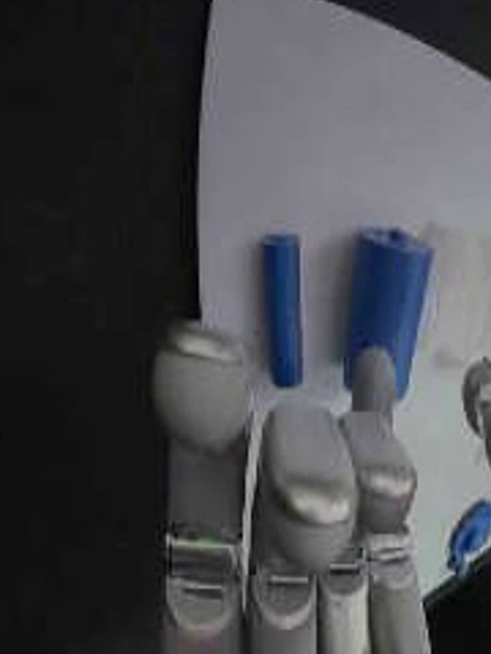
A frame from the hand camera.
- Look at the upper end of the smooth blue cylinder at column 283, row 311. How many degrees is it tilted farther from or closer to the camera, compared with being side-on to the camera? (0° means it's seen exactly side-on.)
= Closer by 24 deg.
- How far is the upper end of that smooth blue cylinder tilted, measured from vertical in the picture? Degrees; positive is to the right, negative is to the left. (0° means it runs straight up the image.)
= -2
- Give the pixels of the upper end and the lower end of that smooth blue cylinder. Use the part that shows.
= column 281, row 234 and column 287, row 386
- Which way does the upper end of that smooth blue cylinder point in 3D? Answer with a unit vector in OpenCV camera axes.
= (-0.12, -0.90, -0.41)
